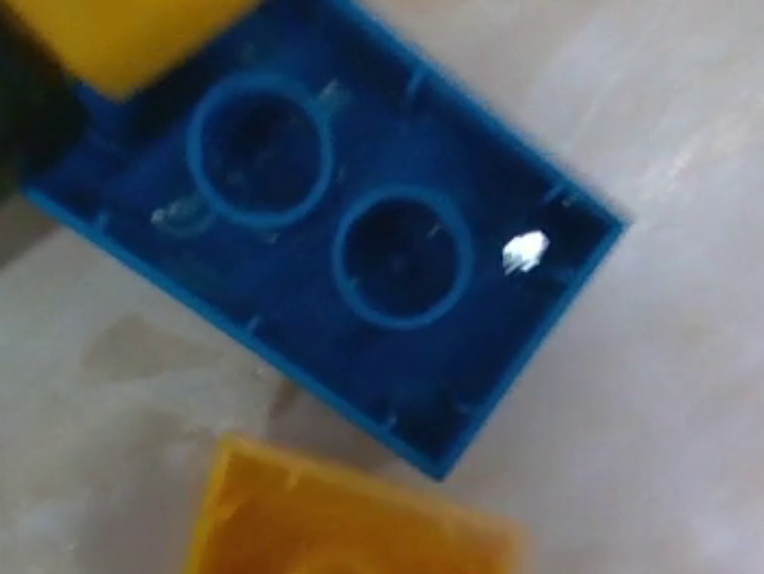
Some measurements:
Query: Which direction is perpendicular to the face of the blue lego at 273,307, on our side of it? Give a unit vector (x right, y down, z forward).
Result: [0.02, 0.03, -1.00]
